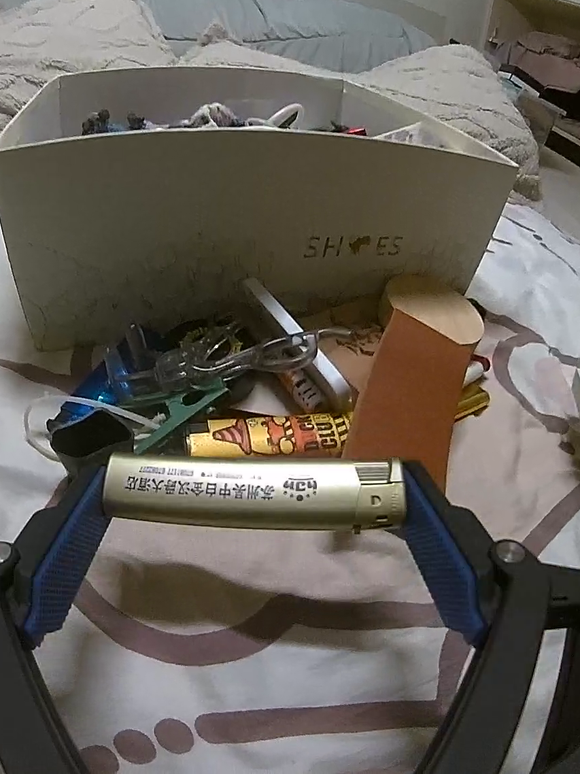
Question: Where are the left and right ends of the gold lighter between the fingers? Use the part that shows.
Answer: [104, 480] and [405, 498]

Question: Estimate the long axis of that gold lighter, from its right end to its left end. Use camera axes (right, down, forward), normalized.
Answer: (-1.00, -0.05, -0.04)

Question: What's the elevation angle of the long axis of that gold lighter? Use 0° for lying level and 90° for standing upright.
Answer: 8°

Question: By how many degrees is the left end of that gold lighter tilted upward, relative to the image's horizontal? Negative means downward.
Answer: 3

